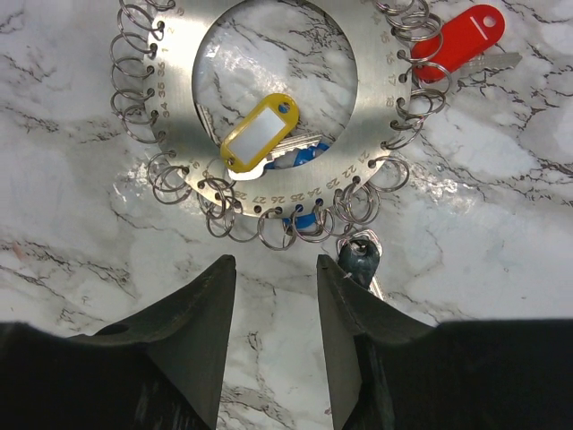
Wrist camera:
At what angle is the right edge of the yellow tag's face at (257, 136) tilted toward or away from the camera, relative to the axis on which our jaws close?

4 degrees toward

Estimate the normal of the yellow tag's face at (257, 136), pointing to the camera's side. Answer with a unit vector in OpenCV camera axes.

[-0.08, 0.07, -0.99]

